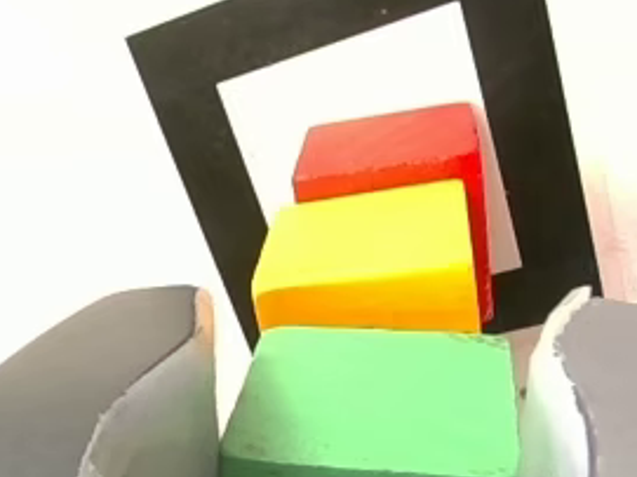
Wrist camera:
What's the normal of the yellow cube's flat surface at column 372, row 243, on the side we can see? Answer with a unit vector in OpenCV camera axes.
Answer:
[-0.17, -0.89, -0.43]
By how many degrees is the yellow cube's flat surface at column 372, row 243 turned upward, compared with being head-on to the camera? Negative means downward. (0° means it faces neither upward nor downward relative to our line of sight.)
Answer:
64
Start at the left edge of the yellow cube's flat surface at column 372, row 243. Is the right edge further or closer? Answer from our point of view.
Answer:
Closer
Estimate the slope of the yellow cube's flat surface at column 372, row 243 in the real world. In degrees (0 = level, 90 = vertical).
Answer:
86°
